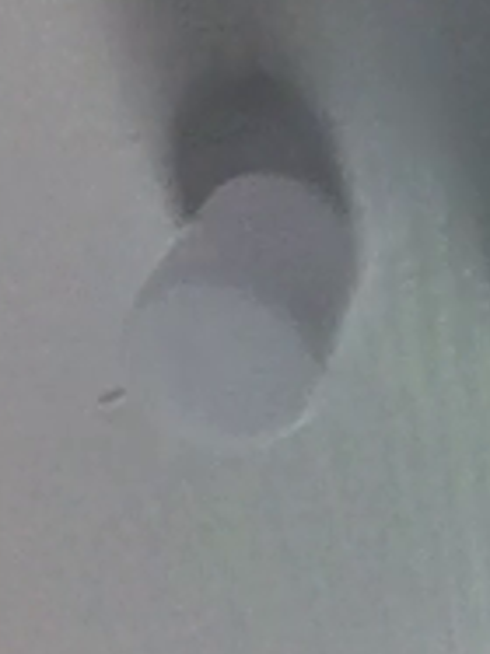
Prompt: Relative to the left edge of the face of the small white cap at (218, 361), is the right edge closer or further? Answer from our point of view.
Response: Closer.

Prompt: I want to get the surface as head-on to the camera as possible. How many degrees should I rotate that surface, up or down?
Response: Turn it 33° up.

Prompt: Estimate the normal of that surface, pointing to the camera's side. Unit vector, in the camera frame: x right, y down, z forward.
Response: x=-0.31, y=0.50, z=-0.81

